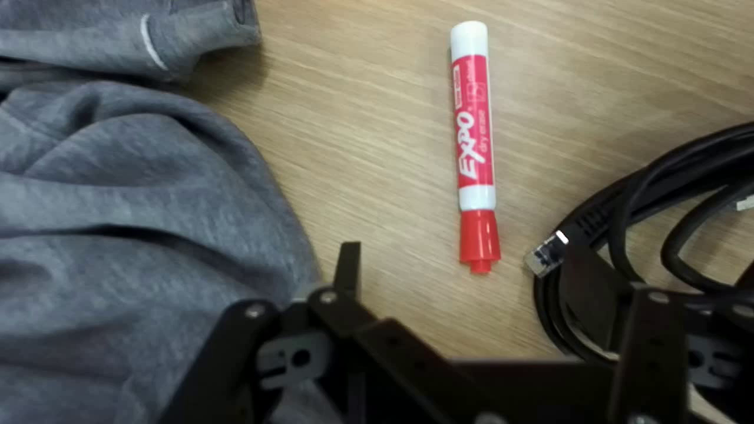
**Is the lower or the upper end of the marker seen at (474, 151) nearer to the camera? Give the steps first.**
Ends: upper (468, 21); lower (480, 273)
Axis, lower to upper (right, down, forward): x=-0.03, y=-0.99, z=0.10
Result: the lower end

